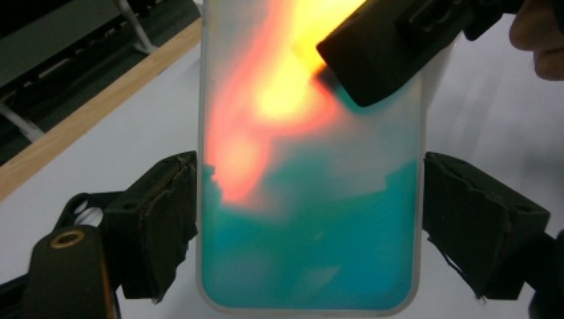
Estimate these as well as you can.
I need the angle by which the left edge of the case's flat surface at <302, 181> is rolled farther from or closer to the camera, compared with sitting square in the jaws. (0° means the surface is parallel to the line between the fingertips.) Farther by 1°
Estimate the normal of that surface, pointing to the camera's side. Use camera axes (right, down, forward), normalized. x=-0.01, y=-0.04, z=-1.00
